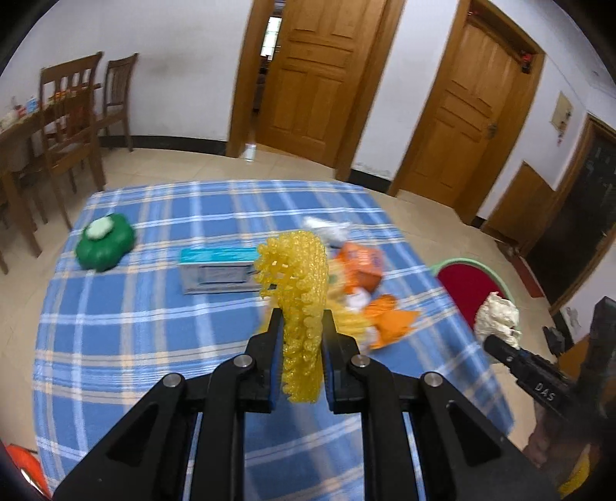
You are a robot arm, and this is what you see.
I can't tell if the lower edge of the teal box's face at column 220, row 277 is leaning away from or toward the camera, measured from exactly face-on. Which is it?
Away from the camera.
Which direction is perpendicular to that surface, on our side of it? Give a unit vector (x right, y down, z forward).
x=0.26, y=0.69, z=-0.67
